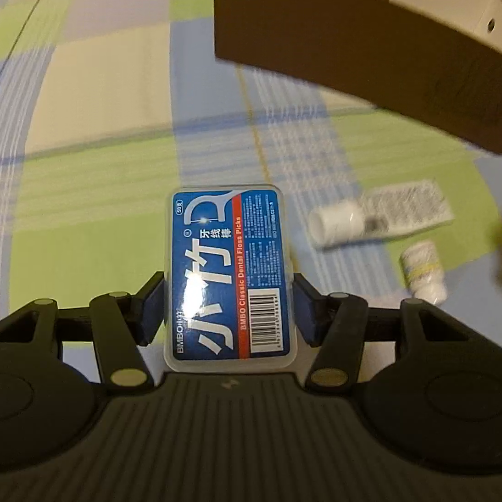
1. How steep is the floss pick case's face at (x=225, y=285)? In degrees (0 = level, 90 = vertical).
2°
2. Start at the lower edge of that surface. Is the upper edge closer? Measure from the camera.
no
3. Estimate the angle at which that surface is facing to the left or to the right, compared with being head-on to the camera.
0°
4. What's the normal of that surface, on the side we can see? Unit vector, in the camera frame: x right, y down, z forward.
[0.07, -0.29, -0.96]
